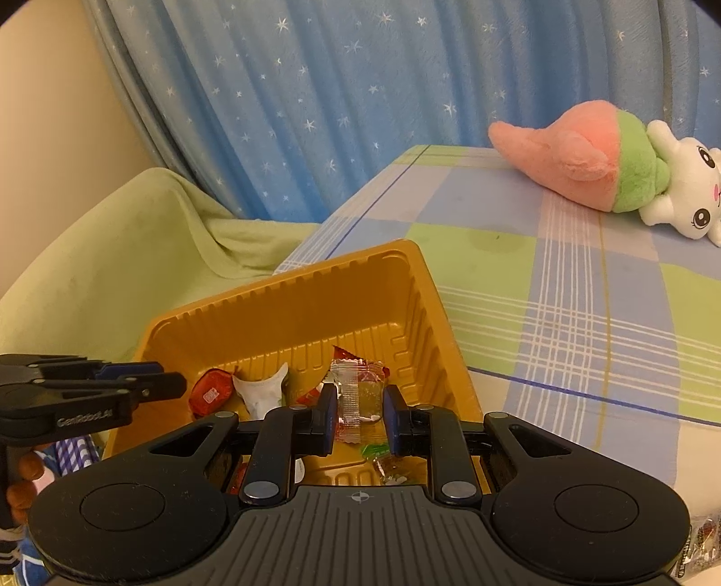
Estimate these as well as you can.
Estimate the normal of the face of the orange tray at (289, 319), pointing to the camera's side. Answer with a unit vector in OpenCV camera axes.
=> [0.02, 0.44, -0.90]
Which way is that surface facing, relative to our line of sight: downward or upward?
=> down
